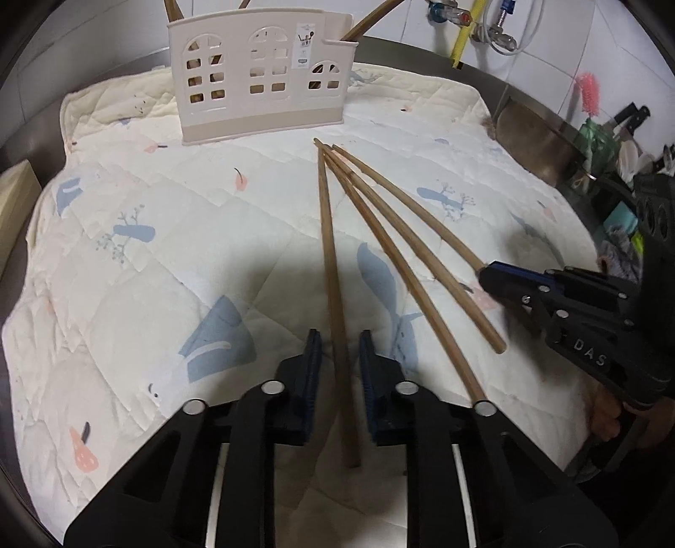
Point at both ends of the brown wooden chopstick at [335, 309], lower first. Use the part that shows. [353, 467] and [320, 149]
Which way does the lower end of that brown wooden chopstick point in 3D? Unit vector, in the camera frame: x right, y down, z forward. (0.10, 0.83, -0.54)
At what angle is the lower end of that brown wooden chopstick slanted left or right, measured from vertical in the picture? 6 deg right
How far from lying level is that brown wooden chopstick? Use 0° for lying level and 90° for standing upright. 1 deg
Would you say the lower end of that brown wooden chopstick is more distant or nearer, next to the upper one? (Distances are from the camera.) nearer
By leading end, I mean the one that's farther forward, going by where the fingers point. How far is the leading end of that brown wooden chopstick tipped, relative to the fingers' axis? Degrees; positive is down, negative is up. -41
